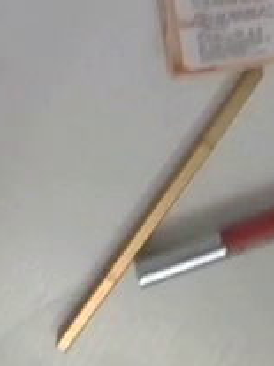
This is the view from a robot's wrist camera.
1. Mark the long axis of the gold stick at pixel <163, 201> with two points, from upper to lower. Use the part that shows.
<258, 66> and <57, 349>
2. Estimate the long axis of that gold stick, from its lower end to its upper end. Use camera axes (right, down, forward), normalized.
(0.57, -0.77, -0.28)
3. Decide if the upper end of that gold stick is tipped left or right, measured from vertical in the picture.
Right.
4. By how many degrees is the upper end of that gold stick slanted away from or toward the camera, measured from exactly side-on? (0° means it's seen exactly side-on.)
17 degrees toward.
